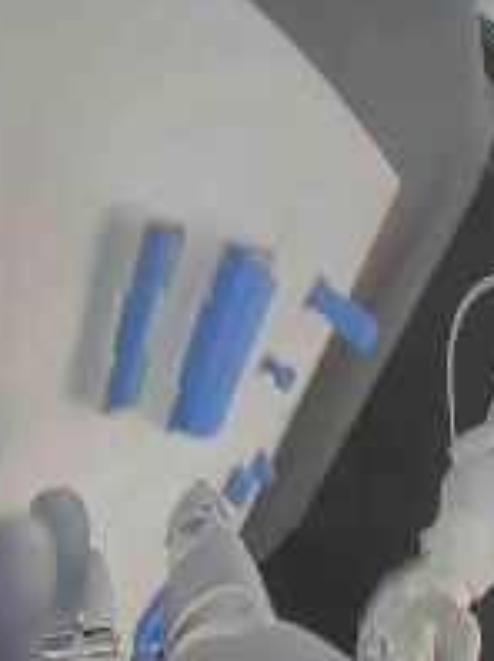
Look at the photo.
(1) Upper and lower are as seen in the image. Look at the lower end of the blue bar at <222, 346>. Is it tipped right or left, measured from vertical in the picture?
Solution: Left
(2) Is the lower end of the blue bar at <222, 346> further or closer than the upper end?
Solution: Further
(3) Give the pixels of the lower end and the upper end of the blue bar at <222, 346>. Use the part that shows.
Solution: <191, 433> and <255, 257>
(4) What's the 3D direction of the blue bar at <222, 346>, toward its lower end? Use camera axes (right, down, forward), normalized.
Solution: (-0.41, 0.87, 0.28)
